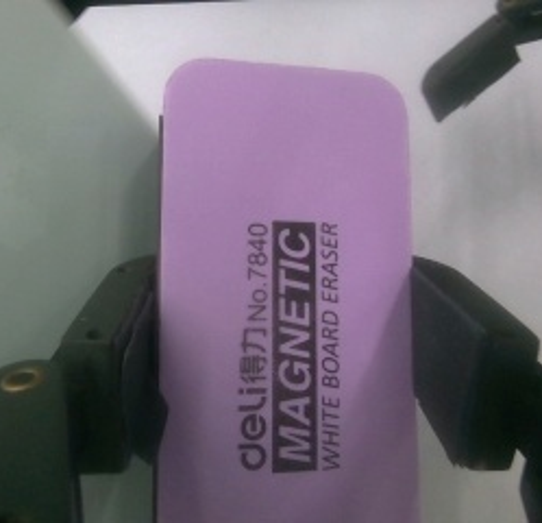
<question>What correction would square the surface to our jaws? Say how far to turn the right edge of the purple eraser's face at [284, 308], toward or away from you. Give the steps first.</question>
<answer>Normal (right, down, forward): x=0.23, y=-0.12, z=-0.97
Line between the fingertips: x=1.00, y=0.00, z=0.08
Result: turn it toward me by 9°</answer>
